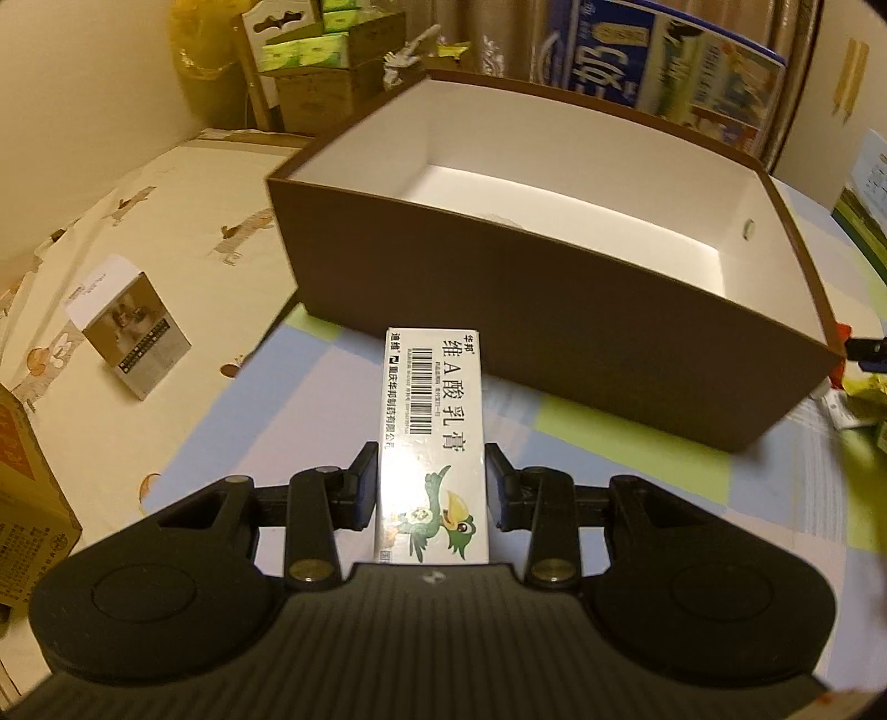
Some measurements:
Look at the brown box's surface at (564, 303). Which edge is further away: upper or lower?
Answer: the lower edge
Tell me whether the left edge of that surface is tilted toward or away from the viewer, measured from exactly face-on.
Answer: away from the viewer
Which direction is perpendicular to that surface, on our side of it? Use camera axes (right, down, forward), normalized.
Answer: (-0.36, 0.76, -0.54)
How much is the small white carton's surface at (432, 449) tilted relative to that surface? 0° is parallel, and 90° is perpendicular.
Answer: 87°
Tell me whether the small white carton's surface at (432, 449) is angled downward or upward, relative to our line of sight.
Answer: upward
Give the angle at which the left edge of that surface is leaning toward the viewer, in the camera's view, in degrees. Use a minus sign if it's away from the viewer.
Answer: 2
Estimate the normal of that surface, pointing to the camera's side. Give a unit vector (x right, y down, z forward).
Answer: (0.06, -0.52, -0.85)
